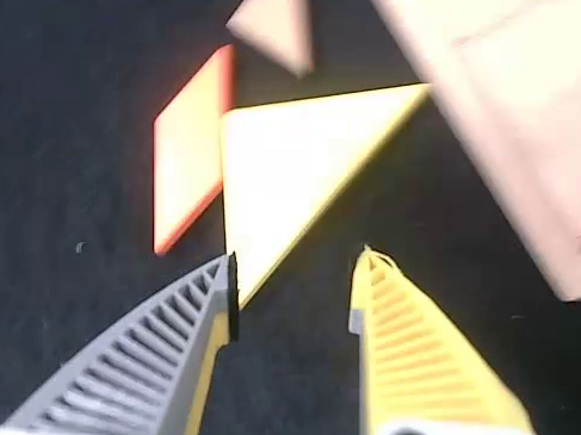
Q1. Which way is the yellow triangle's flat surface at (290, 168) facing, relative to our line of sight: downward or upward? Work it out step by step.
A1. Normal (right, down, forward): (-0.21, -0.11, -0.97)
Result: up

